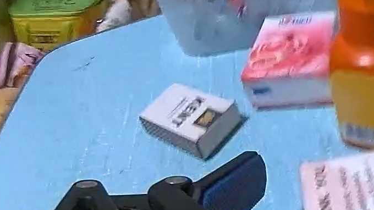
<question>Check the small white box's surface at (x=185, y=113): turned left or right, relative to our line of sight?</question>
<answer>left</answer>
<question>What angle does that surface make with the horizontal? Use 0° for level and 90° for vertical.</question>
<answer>0 deg</answer>
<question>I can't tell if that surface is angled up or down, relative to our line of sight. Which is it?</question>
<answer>up</answer>
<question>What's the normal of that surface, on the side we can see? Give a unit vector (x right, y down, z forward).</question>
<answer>(-0.34, -0.77, -0.55)</answer>
